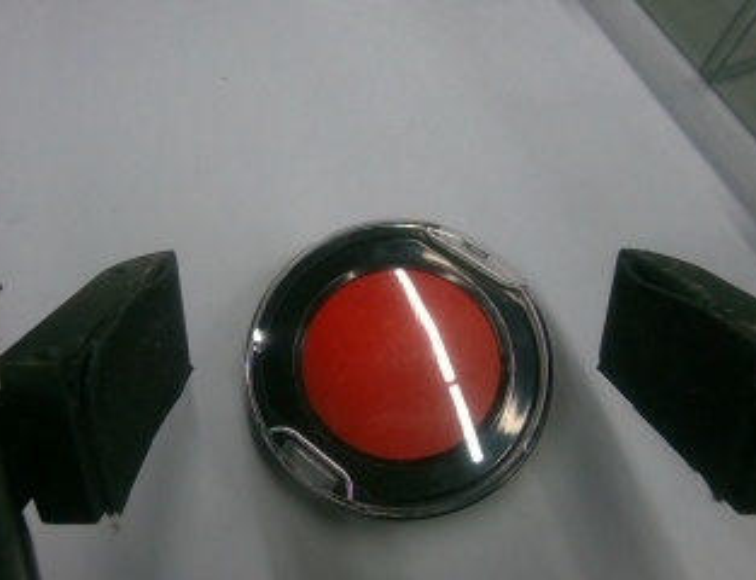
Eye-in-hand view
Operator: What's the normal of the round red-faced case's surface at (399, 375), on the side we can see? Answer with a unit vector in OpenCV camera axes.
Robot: [-0.01, -0.37, -0.93]
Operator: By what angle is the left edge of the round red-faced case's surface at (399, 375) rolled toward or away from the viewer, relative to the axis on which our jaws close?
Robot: 3° away
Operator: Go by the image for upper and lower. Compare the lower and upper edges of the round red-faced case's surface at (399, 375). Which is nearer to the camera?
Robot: lower
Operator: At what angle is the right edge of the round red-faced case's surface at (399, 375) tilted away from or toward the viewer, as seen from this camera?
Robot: 2° away
